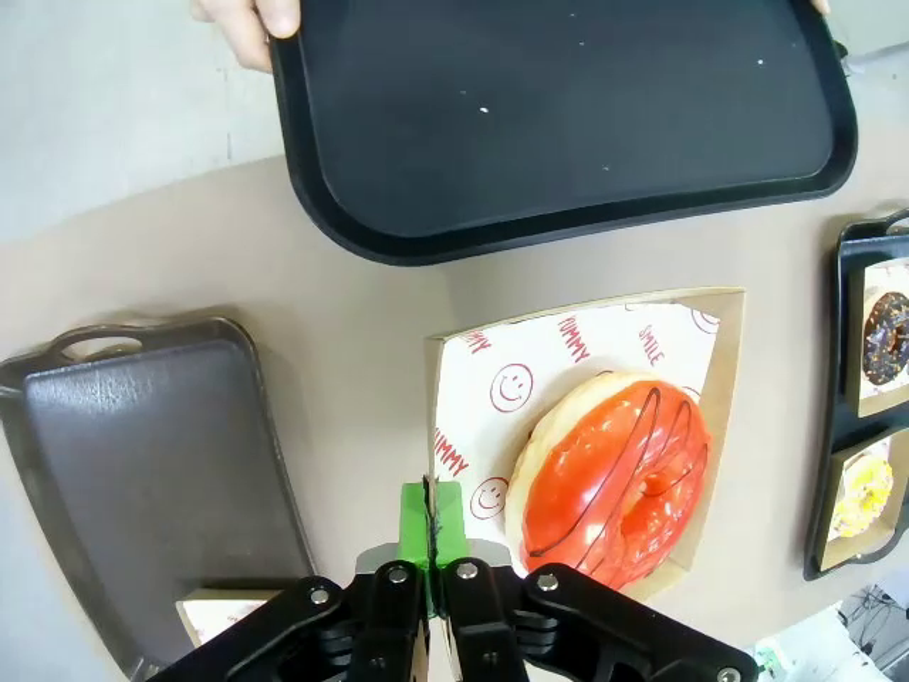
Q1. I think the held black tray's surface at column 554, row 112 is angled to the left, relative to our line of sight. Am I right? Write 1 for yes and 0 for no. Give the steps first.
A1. Normal (right, down, forward): [0.09, 0.27, -0.96]
Result: 0

